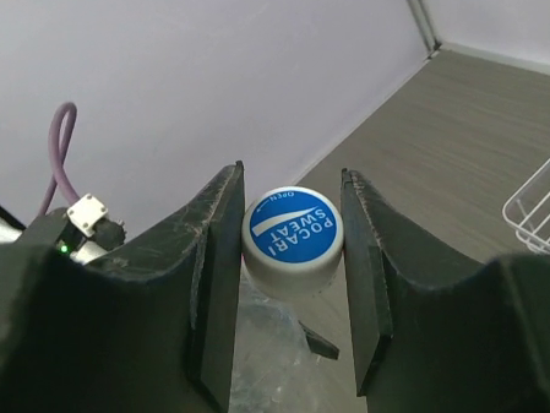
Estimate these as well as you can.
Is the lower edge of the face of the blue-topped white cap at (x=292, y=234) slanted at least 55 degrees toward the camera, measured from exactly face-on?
No.
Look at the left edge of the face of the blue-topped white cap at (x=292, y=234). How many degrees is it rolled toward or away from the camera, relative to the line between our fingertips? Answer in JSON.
{"direction": "toward", "degrees": 3}
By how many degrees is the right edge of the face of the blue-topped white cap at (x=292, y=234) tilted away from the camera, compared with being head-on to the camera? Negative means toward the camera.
2
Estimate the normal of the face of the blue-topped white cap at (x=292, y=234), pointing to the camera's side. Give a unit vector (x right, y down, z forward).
x=0.01, y=-0.57, z=-0.82
